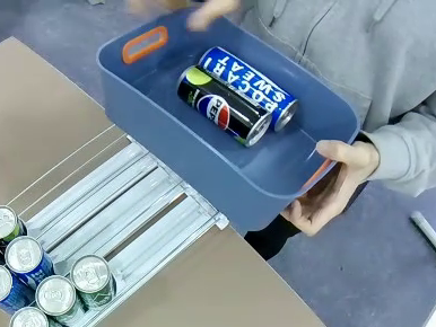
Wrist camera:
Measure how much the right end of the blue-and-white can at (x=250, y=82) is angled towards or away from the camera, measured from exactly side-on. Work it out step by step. Ends: right (x=294, y=114); left (x=205, y=53)
Axis, left to right (right, down, forward): (0.77, 0.60, -0.21)
Result: 16° towards
